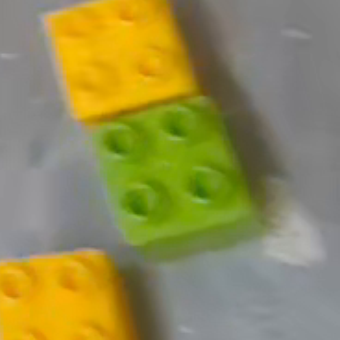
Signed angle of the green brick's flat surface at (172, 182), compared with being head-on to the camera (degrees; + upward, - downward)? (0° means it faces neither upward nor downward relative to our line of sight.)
18
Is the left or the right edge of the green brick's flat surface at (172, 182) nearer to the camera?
the right edge
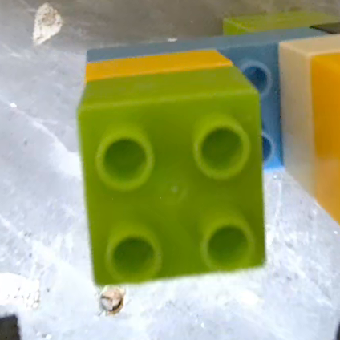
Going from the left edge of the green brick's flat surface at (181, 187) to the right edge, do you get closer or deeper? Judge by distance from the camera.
deeper
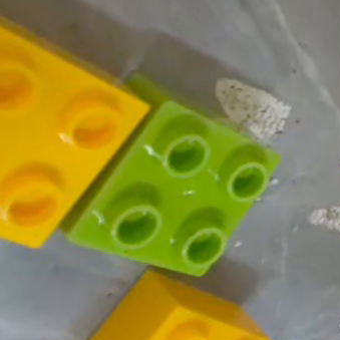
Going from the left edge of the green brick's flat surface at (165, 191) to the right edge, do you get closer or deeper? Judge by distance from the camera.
deeper
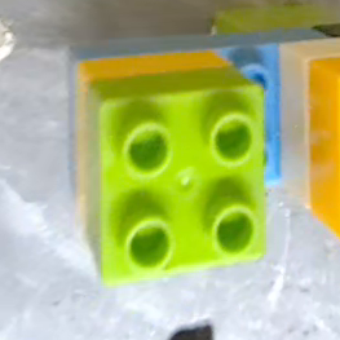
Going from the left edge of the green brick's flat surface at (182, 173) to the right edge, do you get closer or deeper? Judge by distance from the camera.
deeper
